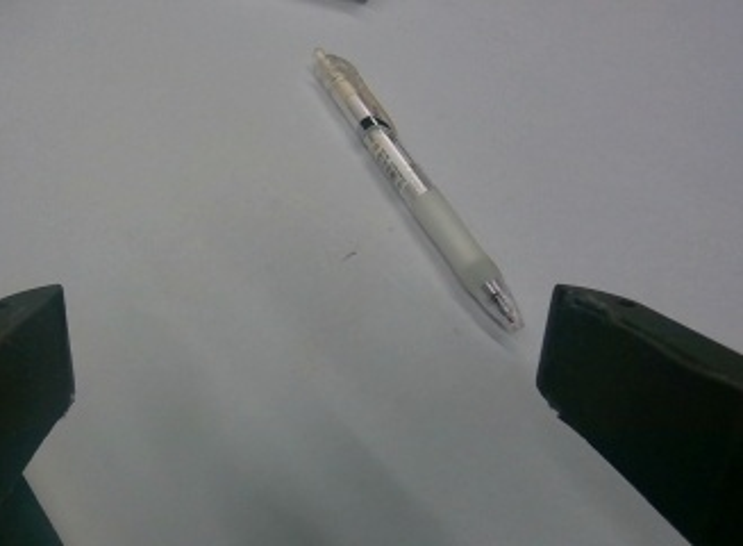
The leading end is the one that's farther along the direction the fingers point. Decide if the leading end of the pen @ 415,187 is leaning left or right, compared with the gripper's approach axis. left
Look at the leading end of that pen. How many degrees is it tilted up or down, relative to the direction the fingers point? up by 39°
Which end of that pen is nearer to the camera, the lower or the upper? lower
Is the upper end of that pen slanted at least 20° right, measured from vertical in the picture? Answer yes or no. no
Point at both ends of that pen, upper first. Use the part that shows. 317,50 and 515,329
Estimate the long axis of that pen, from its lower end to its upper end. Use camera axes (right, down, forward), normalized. x=-0.44, y=-0.79, z=0.43
